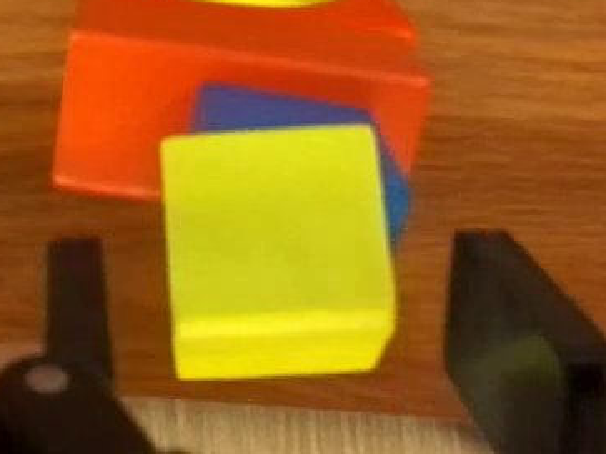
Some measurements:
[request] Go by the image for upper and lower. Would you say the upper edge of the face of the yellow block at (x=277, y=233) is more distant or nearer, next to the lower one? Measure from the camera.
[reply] More distant.
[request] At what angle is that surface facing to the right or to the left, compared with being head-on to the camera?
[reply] To the right by 3°.
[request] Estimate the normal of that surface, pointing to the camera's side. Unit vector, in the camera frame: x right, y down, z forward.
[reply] x=0.07, y=-0.38, z=-0.92
